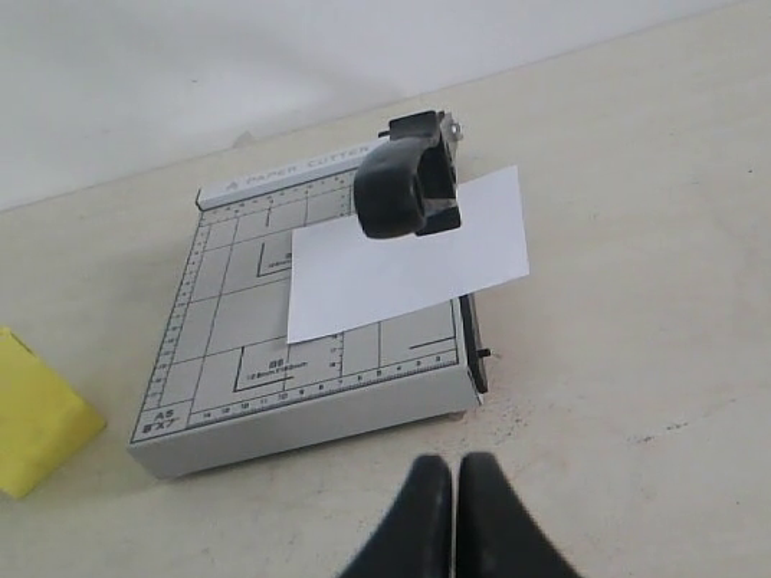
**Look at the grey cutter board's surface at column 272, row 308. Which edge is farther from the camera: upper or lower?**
the upper edge

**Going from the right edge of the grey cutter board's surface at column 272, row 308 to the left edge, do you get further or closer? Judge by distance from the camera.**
further

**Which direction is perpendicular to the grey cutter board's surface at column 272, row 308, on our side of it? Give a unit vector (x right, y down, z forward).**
[-0.33, -0.71, -0.62]

